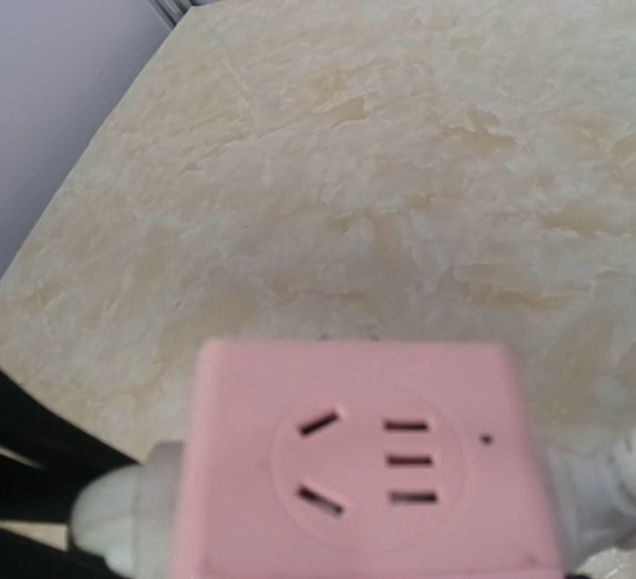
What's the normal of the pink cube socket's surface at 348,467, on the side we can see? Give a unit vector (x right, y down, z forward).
x=0.02, y=-0.67, z=-0.74
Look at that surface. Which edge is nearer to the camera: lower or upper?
Lower.
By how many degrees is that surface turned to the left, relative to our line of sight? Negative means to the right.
-4
